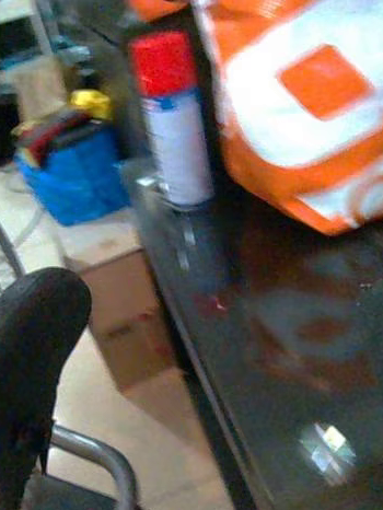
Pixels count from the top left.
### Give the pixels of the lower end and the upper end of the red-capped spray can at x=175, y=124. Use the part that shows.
x=188, y=207 and x=160, y=32

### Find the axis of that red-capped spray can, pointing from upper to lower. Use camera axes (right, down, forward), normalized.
[0.13, 0.78, 0.61]

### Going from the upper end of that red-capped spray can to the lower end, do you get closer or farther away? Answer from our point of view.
Farther away

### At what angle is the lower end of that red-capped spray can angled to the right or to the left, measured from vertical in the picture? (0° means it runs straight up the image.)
9° to the right

